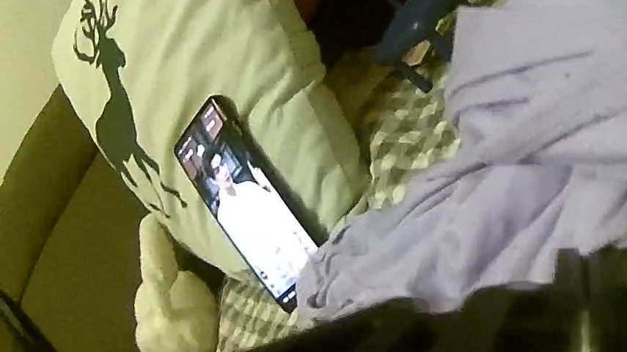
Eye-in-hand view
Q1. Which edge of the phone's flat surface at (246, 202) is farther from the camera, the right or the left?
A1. the left edge

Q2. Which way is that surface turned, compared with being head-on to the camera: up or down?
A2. down

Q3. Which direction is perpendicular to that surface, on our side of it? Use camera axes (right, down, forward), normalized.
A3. x=-0.53, y=0.25, z=-0.81

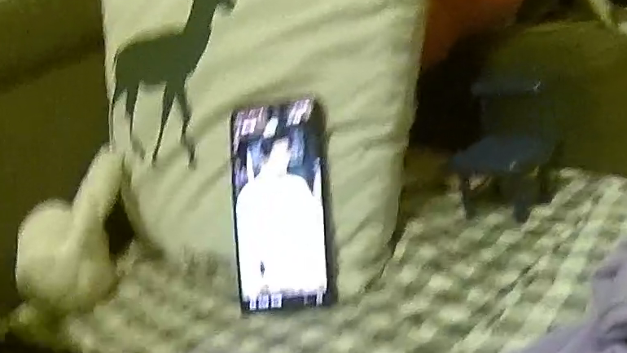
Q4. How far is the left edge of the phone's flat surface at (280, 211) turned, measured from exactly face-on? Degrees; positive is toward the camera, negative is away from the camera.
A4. -23

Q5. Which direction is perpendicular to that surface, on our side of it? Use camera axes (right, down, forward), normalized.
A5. x=-0.34, y=-0.16, z=-0.93

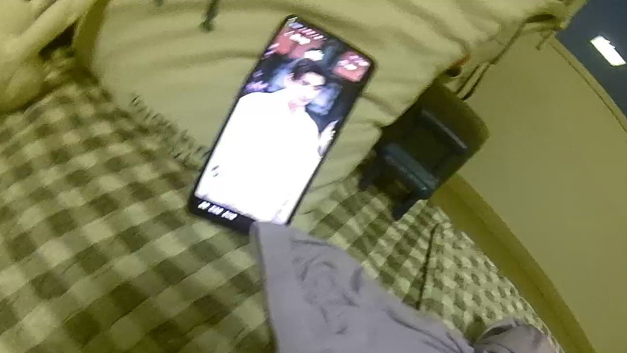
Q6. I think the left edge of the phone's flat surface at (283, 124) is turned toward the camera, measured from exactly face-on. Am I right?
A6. yes

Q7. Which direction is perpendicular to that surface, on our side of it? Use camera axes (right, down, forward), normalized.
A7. x=0.25, y=0.15, z=-0.96

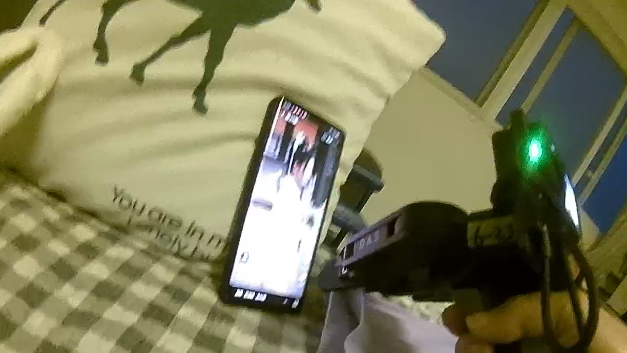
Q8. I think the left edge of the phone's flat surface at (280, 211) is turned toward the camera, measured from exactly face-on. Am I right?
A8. yes

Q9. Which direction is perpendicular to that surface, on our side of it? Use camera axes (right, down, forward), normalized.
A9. x=0.67, y=-0.05, z=-0.74

